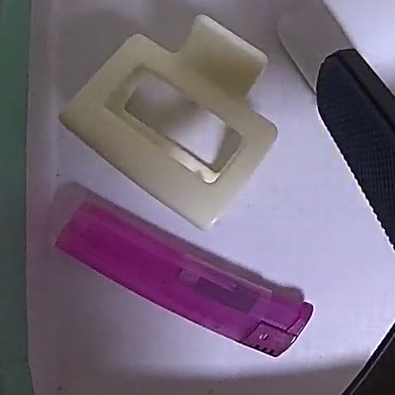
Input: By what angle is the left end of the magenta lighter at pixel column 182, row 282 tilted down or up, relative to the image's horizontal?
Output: 26° up
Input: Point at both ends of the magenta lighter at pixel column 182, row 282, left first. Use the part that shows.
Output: column 69, row 218 and column 301, row 332
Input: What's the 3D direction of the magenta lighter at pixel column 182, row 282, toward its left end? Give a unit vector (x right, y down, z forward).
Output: [-0.88, -0.48, 0.02]
